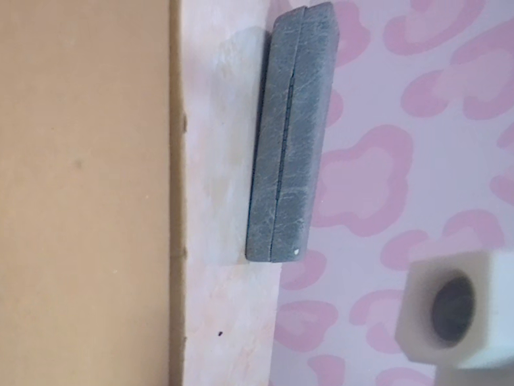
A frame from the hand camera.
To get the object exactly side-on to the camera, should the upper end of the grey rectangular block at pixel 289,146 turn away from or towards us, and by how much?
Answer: turn it towards us by 11°
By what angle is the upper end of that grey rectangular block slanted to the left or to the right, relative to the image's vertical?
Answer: right by 7°
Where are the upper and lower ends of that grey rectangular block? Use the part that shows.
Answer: 307,5 and 274,262
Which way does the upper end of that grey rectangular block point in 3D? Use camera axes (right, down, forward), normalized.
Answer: x=0.00, y=-0.99, z=0.12
